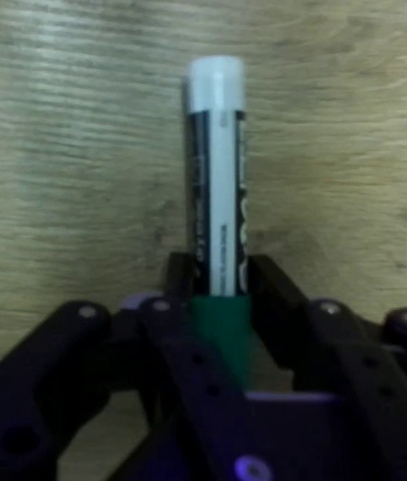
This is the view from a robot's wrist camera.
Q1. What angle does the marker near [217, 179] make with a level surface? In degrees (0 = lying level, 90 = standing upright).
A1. 2 degrees

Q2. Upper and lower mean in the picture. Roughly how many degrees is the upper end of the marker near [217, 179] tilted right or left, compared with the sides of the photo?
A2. 3 degrees left

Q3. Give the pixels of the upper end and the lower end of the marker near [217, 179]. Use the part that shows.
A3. [212, 56] and [223, 296]

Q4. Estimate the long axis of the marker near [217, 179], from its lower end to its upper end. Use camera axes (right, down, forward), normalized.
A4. (-0.05, -1.00, -0.02)

